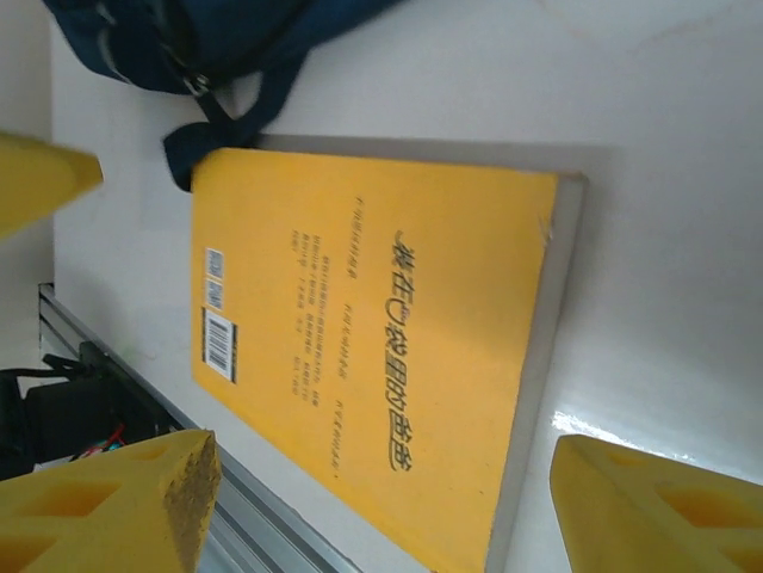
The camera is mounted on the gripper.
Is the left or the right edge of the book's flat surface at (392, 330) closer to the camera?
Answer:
right
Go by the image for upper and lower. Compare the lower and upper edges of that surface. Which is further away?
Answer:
lower
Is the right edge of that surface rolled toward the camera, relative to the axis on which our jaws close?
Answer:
yes
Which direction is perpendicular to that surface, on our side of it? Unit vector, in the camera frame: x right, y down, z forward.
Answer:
[-0.67, 0.10, -0.74]
